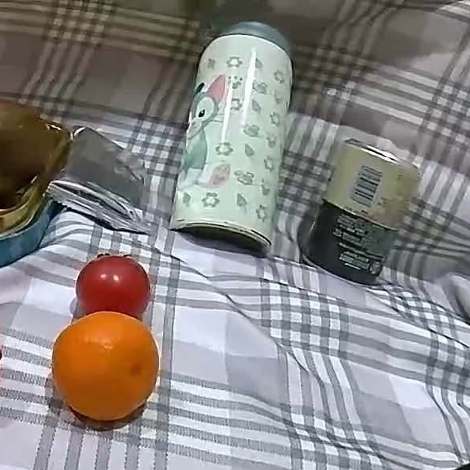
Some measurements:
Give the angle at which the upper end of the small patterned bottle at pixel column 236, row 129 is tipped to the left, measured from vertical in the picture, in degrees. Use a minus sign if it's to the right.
-9
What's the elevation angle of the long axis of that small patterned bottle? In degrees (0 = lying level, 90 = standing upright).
47°
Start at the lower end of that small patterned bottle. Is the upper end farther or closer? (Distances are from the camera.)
farther
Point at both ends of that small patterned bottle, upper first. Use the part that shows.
column 253, row 20 and column 219, row 241
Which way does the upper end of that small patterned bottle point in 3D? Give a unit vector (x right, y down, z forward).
[0.15, -0.94, 0.31]
